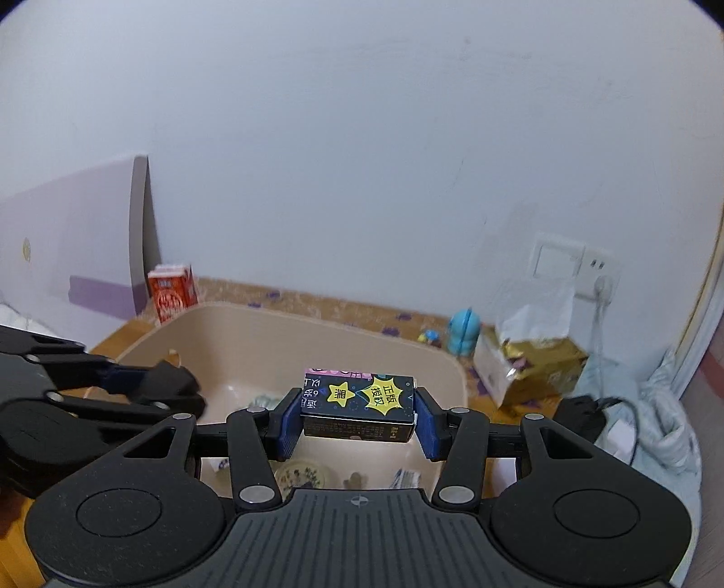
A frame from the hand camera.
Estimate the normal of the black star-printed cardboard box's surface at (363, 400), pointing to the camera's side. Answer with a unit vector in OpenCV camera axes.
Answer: x=0.04, y=-0.80, z=-0.60
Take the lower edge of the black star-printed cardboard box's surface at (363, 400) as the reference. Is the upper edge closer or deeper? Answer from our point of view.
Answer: deeper
